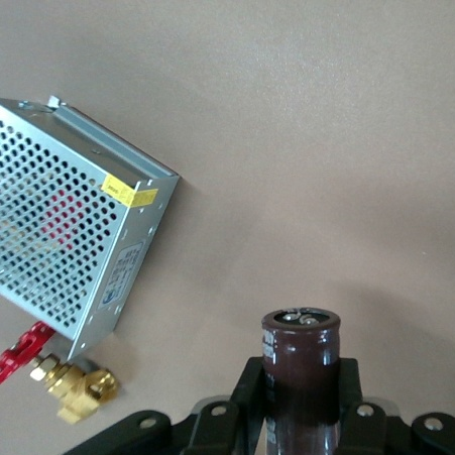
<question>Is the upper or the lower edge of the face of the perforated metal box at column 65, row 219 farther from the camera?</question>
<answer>Lower.</answer>
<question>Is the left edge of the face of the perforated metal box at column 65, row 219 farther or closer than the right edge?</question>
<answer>Farther.</answer>
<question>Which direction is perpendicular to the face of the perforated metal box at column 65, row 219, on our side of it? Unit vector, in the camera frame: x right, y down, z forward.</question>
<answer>[-0.47, 0.20, -0.86]</answer>
